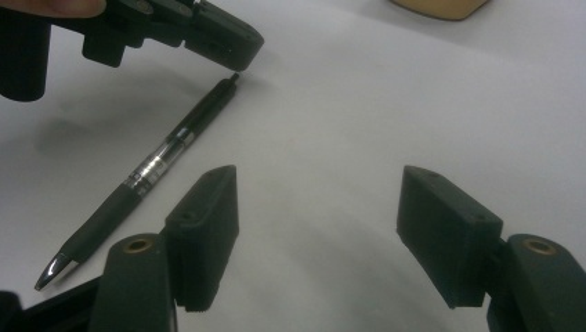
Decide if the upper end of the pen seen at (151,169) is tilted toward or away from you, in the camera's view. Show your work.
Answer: Ends: upper (238,75); lower (40,290)
Axis, lower to upper (right, down, forward): [0.48, -0.75, 0.46]
Result: away
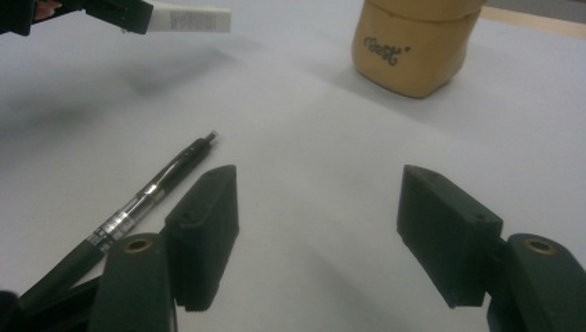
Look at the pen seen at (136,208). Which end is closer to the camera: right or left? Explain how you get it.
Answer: Ends: left (26,311); right (215,134)
Axis, right to left (right, down, forward): [-0.49, 0.66, -0.57]
Result: left
